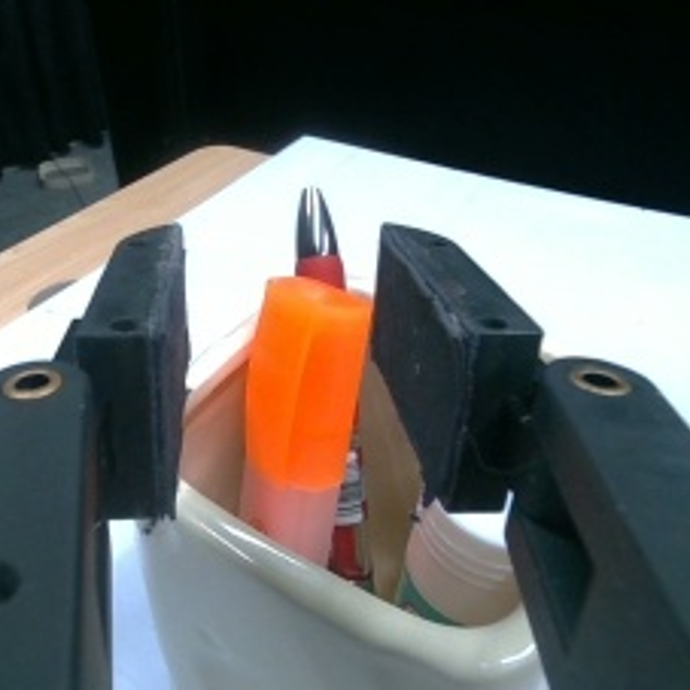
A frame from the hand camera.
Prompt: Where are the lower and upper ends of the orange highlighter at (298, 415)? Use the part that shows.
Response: (279, 557) and (316, 279)

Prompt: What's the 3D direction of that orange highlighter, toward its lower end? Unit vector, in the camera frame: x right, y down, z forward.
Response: [-0.14, 0.94, 0.31]

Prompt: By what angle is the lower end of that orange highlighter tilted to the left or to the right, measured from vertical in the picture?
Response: 8 deg left

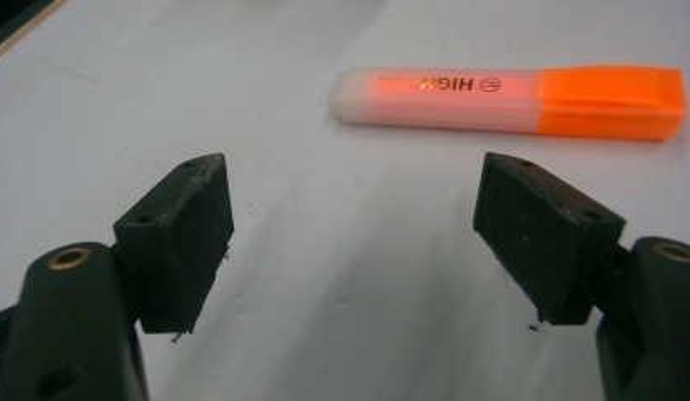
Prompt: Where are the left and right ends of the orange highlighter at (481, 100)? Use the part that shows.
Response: (329, 96) and (687, 105)

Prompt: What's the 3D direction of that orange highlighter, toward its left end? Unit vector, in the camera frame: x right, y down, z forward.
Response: [-0.94, -0.12, 0.33]

